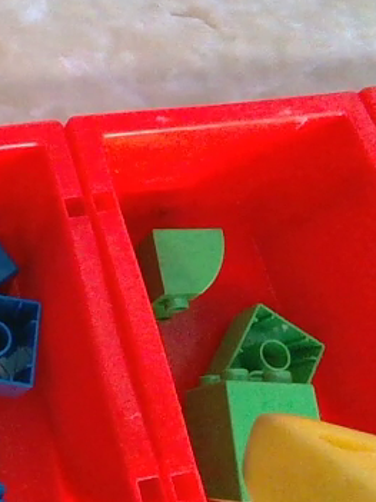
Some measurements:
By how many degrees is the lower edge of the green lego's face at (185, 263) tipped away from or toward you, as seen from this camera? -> toward by 21 deg
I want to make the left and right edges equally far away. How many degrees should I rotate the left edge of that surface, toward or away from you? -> turn it away from me by 26 deg
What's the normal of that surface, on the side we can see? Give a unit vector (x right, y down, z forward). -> [0.42, -0.35, -0.84]
